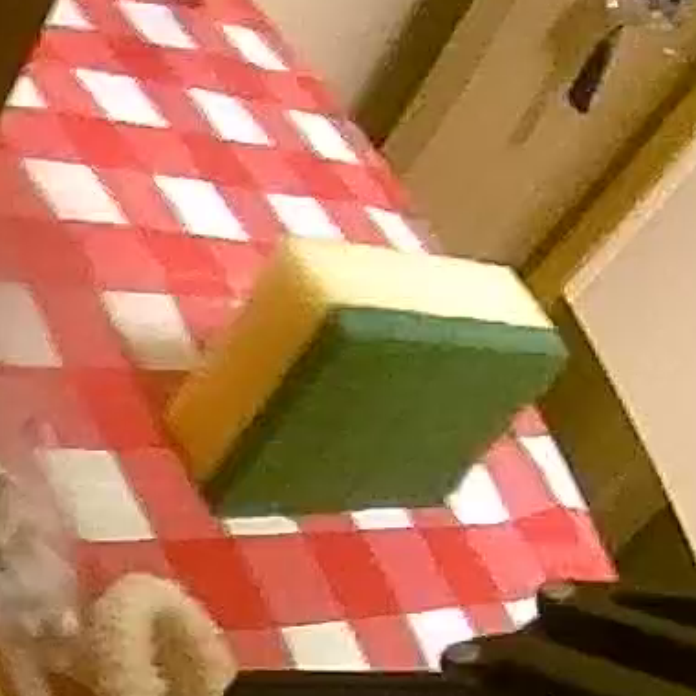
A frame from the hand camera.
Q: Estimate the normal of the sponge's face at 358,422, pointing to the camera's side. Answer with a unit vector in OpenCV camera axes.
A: [0.54, 0.70, -0.47]
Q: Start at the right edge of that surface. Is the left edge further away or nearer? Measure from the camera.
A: Nearer
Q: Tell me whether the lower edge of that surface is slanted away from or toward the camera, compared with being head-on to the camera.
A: Away from the camera
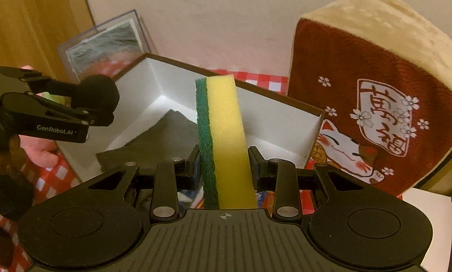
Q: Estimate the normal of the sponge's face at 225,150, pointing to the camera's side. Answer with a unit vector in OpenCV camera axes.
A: [-0.07, -0.38, -0.92]
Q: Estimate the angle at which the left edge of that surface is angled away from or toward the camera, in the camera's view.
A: Away from the camera by 4 degrees
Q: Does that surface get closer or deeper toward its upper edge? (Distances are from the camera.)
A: Deeper
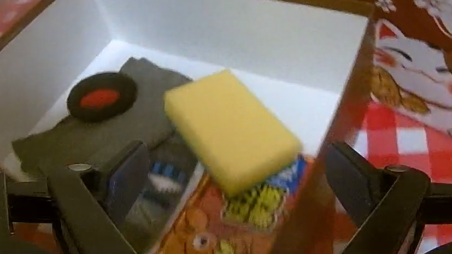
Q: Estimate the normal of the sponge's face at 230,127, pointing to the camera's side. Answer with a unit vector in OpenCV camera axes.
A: [-0.03, -0.59, -0.80]
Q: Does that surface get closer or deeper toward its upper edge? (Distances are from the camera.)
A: Deeper
